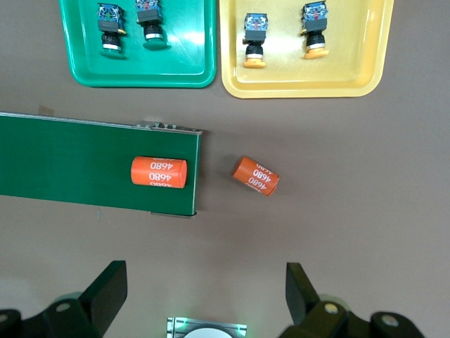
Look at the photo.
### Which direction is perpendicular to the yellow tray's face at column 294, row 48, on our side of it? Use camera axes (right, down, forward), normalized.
[-0.05, 0.31, -0.95]

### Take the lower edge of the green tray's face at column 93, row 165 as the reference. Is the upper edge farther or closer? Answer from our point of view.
closer

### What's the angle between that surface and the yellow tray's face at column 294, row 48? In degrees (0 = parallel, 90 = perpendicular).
2 degrees

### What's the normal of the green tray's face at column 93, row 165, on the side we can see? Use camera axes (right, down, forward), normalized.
[-0.03, 0.30, -0.95]

